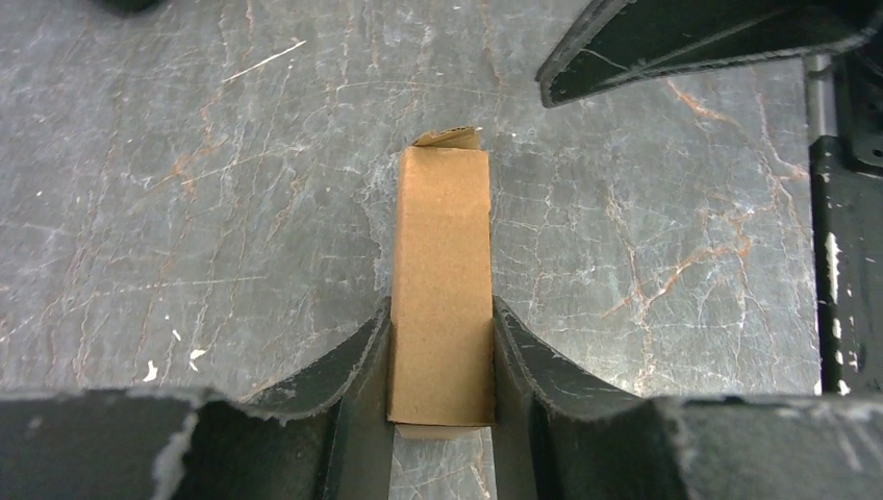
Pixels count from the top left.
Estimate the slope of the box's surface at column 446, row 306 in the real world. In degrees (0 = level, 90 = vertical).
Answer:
8 deg
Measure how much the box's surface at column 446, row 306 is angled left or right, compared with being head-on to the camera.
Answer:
8 deg right
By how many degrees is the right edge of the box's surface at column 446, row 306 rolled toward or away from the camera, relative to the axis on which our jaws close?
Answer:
8 deg away from the camera
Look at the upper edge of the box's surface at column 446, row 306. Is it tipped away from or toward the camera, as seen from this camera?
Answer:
away from the camera
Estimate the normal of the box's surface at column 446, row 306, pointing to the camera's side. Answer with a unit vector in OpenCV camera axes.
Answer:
x=0.12, y=-0.38, z=-0.92
